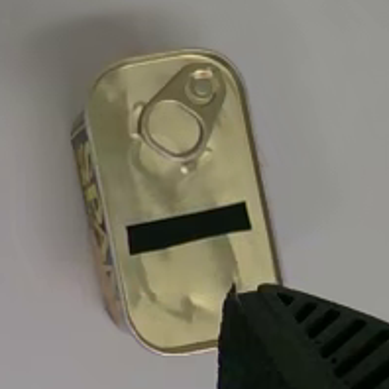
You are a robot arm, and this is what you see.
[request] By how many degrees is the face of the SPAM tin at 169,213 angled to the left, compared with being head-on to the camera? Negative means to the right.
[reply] -16
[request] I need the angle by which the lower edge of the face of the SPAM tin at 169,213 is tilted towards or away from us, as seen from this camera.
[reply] Towards by 5°.
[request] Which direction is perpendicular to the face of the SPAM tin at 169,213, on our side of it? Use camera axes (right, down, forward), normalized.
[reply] (0.30, -0.11, -0.95)
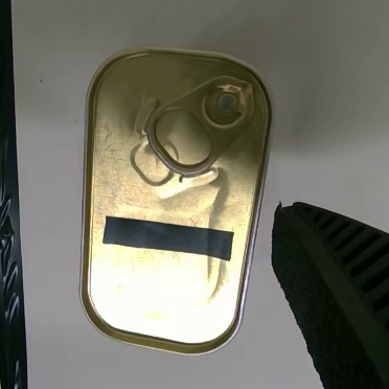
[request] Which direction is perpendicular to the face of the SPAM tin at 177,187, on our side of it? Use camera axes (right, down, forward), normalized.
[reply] (-0.09, 0.30, -0.95)
